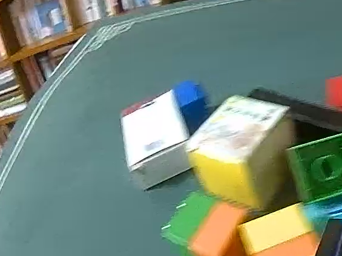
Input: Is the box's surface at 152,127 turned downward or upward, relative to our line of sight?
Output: up
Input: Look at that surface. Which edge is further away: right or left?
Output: left
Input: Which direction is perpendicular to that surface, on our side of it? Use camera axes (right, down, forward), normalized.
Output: [-0.36, -0.74, -0.57]
